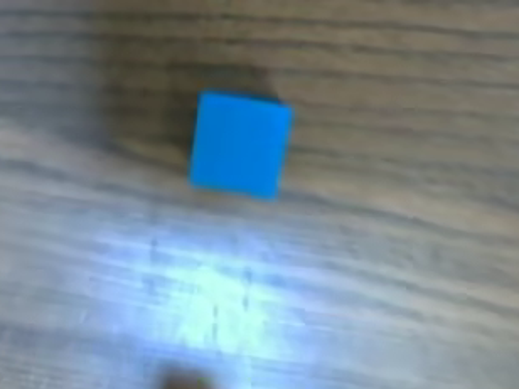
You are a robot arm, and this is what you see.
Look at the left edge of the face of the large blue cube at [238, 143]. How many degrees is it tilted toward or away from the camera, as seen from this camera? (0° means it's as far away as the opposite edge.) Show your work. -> Normal (right, down, forward): [0.04, 0.16, -0.99]
Result: 0 degrees.
